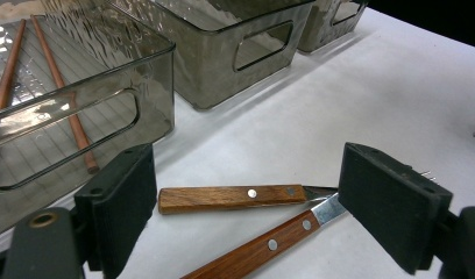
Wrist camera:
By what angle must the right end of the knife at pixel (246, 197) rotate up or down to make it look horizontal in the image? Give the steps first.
Ends: right (337, 191); left (158, 202)
Result: Turn it 3 deg down
